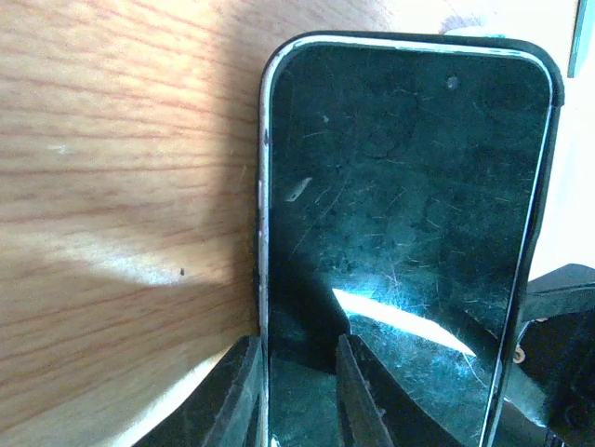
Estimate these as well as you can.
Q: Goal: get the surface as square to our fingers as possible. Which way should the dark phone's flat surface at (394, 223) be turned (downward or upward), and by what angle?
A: turn it down by 11°
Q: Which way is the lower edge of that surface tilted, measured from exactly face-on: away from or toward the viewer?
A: away
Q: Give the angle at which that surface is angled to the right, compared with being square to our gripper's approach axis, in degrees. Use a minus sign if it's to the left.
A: 2
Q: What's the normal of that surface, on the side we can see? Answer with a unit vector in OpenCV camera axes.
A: x=0.03, y=0.24, z=-0.97
